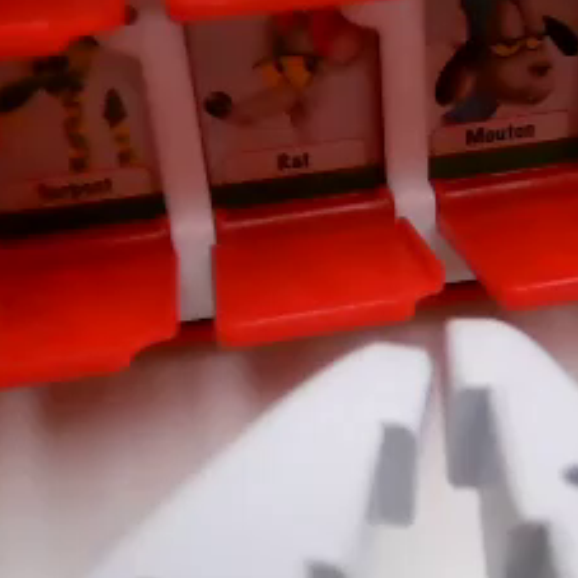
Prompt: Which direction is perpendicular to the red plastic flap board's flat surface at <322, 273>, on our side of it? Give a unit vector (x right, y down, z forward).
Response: (-0.09, -0.85, -0.53)

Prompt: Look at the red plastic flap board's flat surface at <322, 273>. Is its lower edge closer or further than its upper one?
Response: closer

